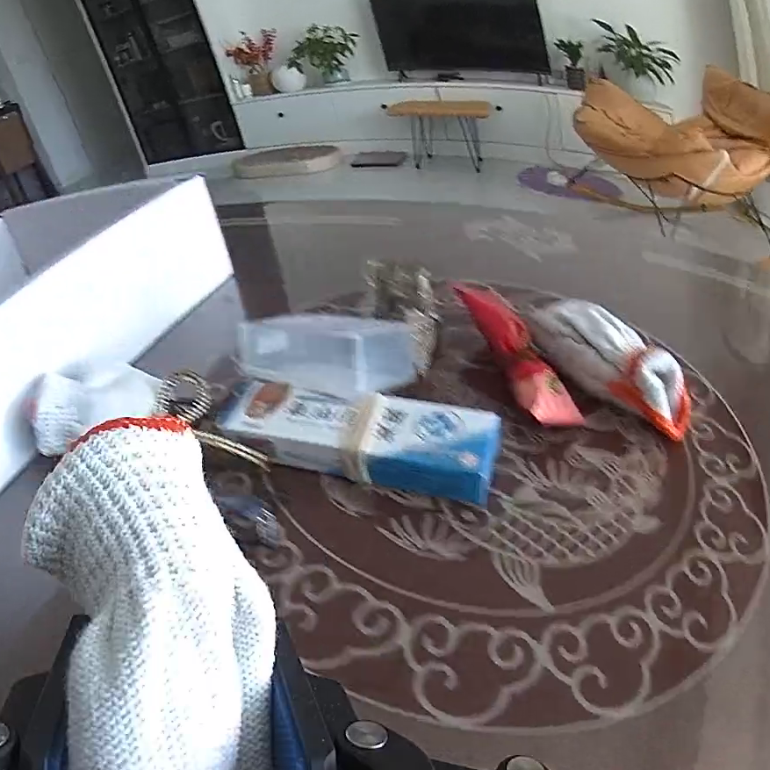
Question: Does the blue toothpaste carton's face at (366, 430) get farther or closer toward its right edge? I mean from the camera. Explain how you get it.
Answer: Normal (right, down, forward): [-0.12, -0.74, -0.66]
Result: closer

